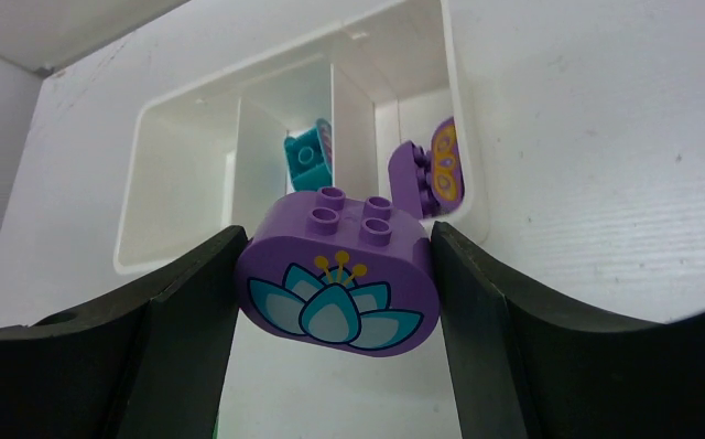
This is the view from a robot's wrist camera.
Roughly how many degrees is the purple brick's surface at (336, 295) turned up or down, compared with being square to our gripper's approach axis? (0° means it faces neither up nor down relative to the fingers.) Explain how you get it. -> Normal (right, down, forward): (-0.09, 0.55, -0.83)
Fingers: (0.00, -0.82, 0.57)
Result: Up by 22°
